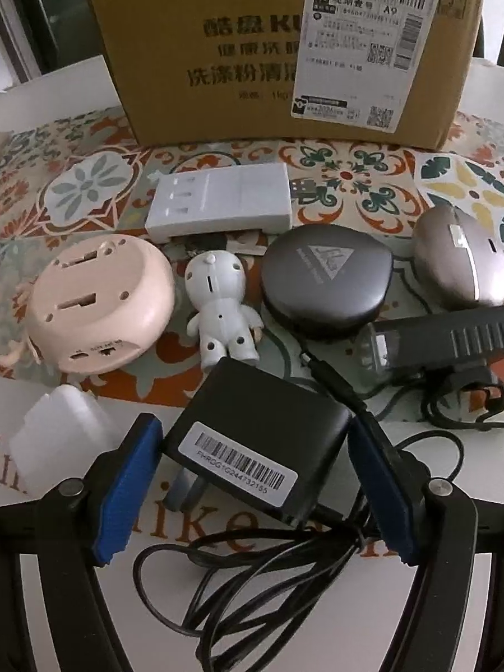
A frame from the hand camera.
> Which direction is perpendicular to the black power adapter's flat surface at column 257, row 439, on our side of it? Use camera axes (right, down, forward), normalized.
x=-0.12, y=-0.54, z=-0.84
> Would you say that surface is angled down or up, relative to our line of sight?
up
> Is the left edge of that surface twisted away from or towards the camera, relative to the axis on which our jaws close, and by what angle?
7 deg away
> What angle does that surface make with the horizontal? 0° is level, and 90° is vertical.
7 deg
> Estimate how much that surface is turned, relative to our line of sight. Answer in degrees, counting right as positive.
-6
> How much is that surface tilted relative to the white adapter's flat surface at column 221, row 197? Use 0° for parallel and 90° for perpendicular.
5 deg
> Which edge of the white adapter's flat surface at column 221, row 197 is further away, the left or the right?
left
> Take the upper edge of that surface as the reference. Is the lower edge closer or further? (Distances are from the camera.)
closer
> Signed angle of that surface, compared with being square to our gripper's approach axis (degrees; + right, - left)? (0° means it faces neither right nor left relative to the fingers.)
-8
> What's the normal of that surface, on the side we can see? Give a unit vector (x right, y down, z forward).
x=-0.10, y=-0.46, z=-0.88
